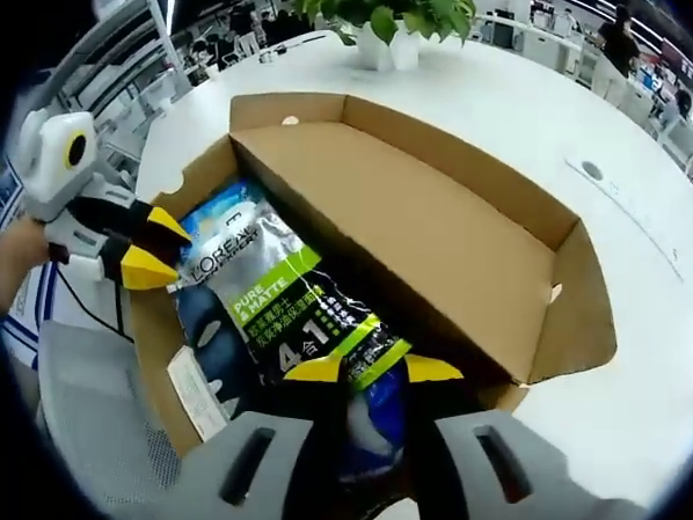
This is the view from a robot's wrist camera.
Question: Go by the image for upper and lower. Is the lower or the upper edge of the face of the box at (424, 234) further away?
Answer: the upper edge

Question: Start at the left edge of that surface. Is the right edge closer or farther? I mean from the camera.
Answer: farther

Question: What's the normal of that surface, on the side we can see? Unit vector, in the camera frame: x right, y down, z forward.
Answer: [0.18, -0.71, -0.68]

